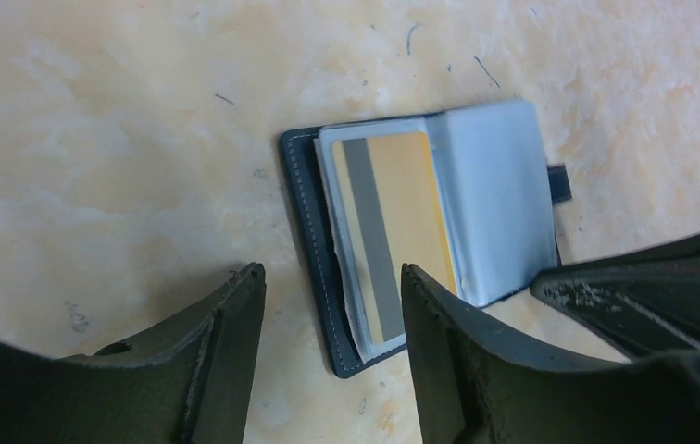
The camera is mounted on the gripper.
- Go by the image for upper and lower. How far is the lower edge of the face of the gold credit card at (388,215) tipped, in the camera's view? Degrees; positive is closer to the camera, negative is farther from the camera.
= 5
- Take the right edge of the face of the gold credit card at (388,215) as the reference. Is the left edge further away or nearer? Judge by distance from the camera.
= nearer
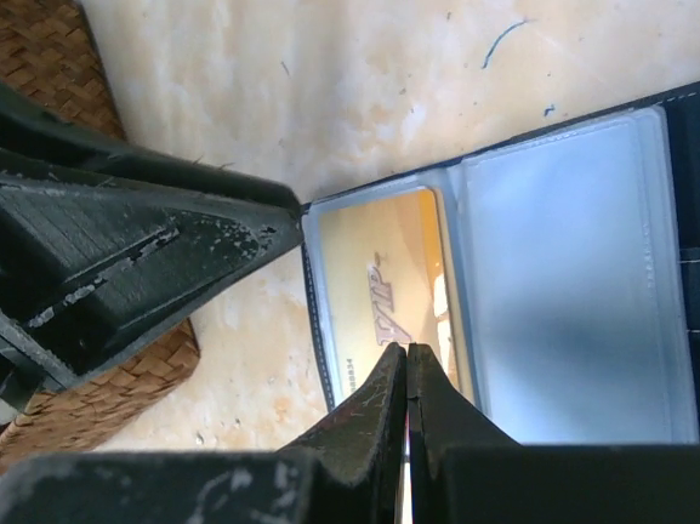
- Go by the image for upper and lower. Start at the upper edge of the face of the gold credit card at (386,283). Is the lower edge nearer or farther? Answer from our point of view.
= farther
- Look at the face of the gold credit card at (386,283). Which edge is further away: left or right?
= left
